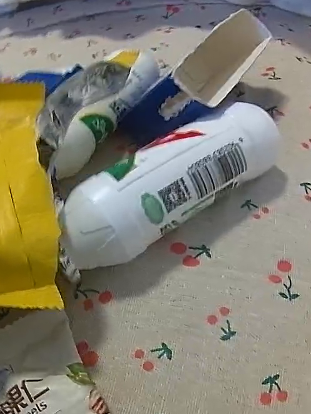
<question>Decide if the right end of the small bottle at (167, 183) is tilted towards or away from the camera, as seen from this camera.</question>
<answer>Away.</answer>
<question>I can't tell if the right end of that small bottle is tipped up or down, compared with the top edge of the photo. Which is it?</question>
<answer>Up.</answer>
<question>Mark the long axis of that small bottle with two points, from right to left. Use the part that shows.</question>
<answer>(274, 122) and (64, 252)</answer>
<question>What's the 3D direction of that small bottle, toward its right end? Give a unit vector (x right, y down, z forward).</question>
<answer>[0.78, -0.53, 0.33]</answer>
